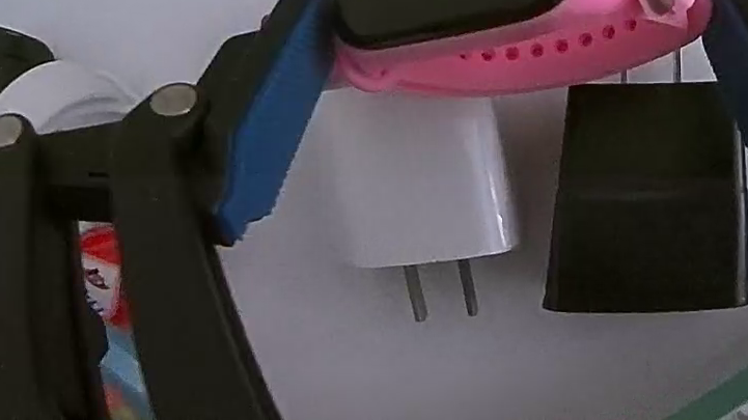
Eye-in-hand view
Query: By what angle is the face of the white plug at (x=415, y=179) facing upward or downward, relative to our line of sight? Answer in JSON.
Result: {"direction": "down", "degrees": 2}
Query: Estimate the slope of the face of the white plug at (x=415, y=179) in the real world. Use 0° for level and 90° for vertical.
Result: 3 degrees
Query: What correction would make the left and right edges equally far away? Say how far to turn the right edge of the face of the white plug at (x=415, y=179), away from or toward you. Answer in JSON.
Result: {"turn": "away", "degrees": 12}
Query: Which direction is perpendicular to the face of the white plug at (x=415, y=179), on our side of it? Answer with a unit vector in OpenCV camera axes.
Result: x=-0.28, y=0.08, z=-0.96
